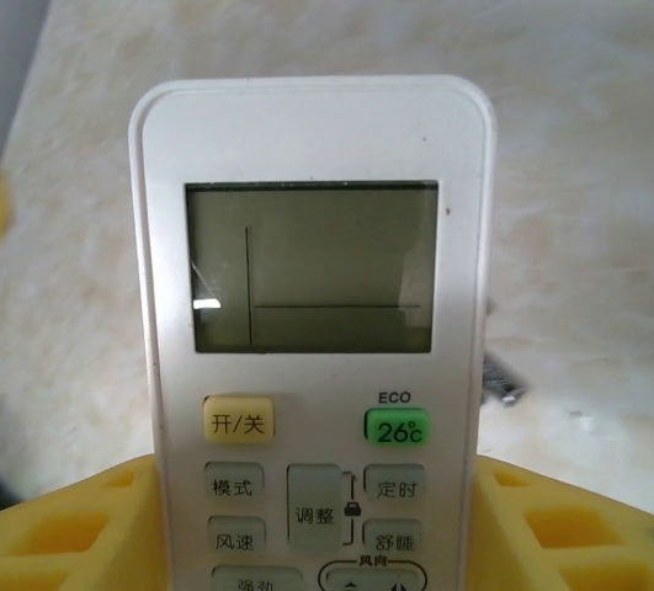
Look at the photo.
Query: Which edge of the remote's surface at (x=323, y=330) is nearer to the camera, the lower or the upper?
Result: Upper.
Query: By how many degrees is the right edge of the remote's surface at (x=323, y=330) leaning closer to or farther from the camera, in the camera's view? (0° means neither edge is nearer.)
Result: 2 deg closer.
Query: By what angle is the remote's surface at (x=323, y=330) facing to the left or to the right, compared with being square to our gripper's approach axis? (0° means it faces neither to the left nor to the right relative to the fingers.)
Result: 4 deg left.
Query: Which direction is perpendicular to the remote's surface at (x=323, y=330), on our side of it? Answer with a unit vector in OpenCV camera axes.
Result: x=-0.02, y=0.15, z=-0.99
